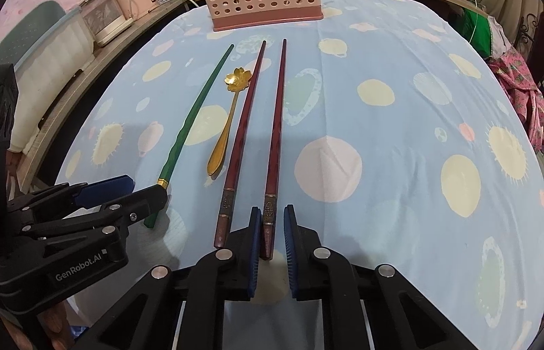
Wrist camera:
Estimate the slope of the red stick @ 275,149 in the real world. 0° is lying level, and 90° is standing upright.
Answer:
0°
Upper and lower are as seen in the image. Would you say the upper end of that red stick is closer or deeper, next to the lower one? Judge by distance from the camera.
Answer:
Deeper
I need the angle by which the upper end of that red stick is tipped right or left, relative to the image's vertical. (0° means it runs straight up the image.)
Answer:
Right by 5°
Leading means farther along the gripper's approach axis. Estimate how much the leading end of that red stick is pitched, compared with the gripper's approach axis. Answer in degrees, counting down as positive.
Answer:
-45
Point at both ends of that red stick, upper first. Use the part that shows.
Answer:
284,39 and 265,259
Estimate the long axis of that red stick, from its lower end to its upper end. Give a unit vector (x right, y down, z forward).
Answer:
(0.08, -0.89, 0.45)
